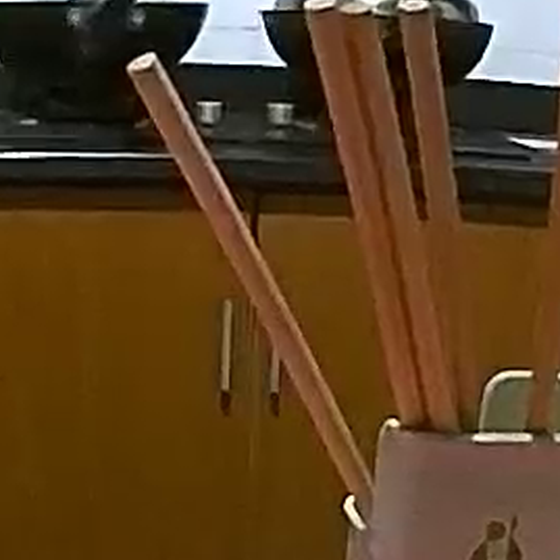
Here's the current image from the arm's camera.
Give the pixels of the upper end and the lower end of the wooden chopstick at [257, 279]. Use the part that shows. [138, 57] and [371, 503]
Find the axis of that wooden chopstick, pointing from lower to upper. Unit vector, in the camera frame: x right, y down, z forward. x=-0.37, y=-0.75, z=-0.55
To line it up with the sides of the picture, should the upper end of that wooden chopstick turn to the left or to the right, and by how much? turn it to the right by 28 degrees
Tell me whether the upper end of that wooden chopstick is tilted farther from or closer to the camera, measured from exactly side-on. closer to the camera
